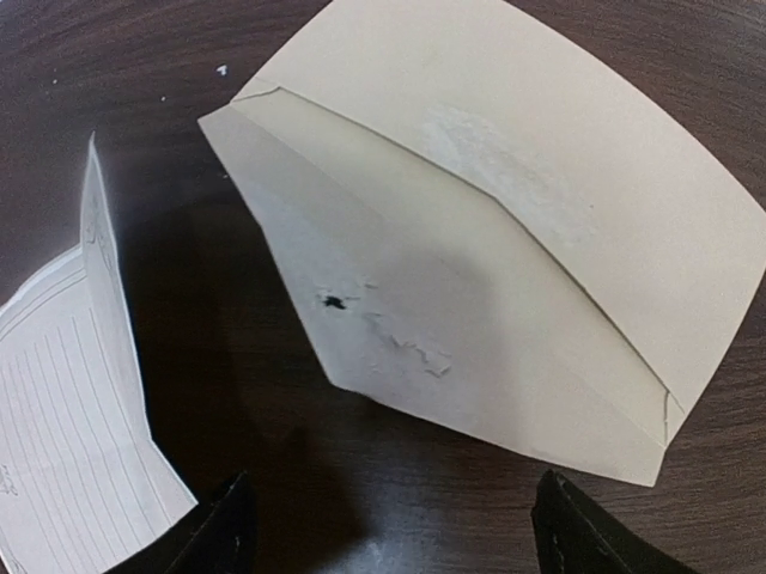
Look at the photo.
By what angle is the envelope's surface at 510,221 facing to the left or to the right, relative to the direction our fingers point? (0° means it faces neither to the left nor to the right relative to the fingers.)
To the left by 6°.
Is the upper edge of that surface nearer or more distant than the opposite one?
More distant.
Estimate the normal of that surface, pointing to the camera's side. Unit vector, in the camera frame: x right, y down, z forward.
(-0.11, -0.08, -0.99)
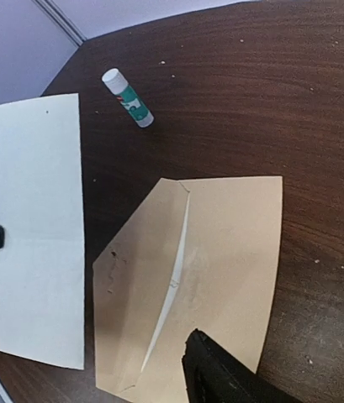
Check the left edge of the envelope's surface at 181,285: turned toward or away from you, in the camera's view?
Away from me.
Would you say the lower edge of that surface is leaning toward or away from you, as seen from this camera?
Toward me.
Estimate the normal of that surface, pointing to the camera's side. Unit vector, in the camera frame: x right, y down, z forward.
(-0.38, -0.49, -0.79)
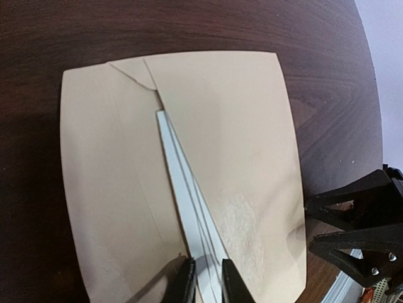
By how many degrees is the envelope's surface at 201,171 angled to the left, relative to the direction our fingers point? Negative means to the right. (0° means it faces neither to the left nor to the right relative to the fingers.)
-38
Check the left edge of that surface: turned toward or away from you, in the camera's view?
Toward me.
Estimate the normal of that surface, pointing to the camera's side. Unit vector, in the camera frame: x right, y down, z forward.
(0.56, 0.01, -0.83)
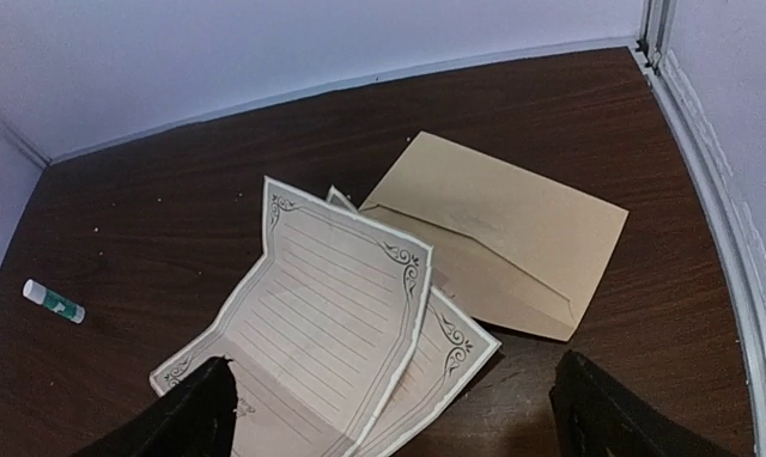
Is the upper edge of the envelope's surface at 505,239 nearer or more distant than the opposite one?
More distant.
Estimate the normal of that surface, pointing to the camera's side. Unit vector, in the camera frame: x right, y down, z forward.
(-0.29, -0.46, -0.84)
